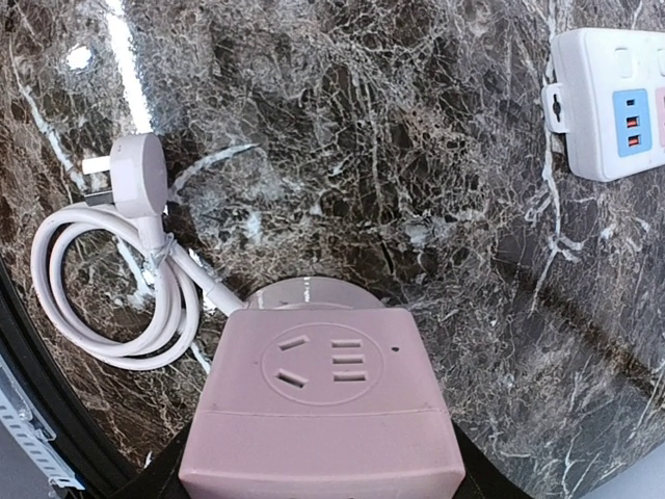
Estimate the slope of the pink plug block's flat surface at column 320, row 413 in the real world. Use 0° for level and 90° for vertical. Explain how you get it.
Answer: Normal (right, down, forward): [0.00, -0.90, -0.43]
Up: [0.08, 0.32, -0.94]
Result: 83°
